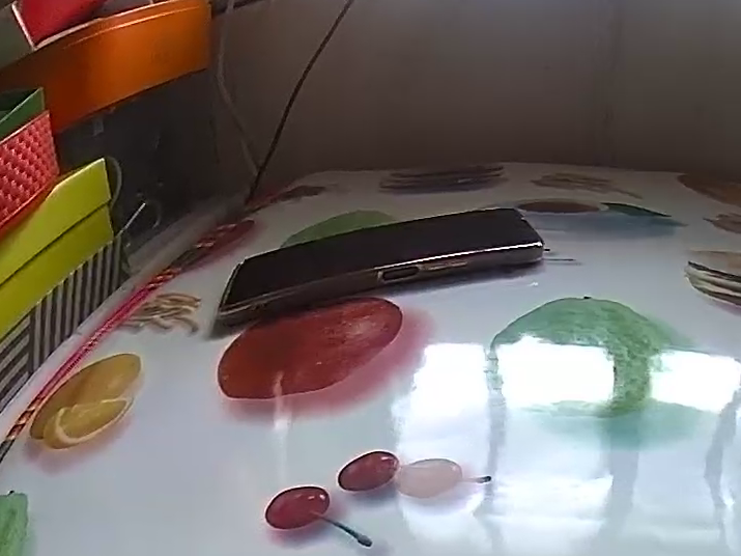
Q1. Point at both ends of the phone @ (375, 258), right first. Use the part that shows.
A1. (542, 230) and (212, 305)

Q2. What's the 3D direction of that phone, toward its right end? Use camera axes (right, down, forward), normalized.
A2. [0.98, -0.18, 0.02]

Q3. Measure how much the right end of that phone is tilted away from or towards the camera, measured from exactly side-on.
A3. Away by 2 degrees

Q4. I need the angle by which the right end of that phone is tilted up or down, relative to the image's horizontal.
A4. Up by 13 degrees

